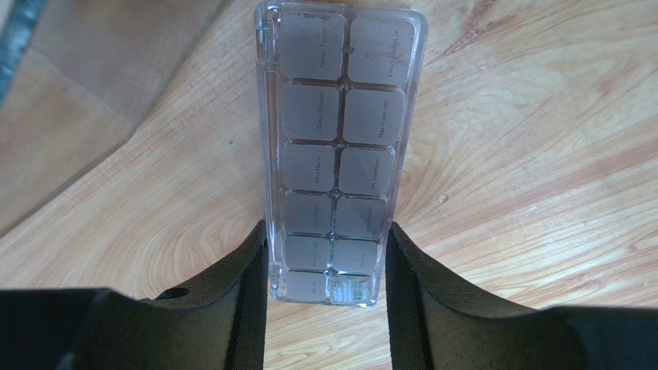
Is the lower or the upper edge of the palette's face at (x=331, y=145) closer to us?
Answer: The upper edge
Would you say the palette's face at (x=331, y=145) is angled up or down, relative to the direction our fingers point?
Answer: Up
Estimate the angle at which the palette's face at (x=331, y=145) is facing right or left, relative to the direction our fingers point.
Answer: 1° right
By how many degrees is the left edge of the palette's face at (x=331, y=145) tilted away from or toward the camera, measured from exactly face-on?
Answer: 0°
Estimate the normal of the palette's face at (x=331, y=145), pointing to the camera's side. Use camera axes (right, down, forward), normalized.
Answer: x=-0.01, y=0.49, z=-0.87
